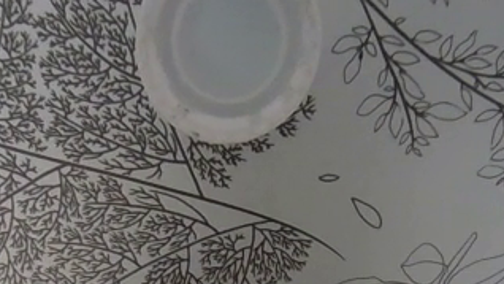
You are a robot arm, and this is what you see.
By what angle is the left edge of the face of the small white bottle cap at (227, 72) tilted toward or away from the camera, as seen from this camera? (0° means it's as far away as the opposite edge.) Away by 2°
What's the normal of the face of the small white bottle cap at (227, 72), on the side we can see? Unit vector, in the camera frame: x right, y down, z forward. (0.00, 0.22, -0.98)
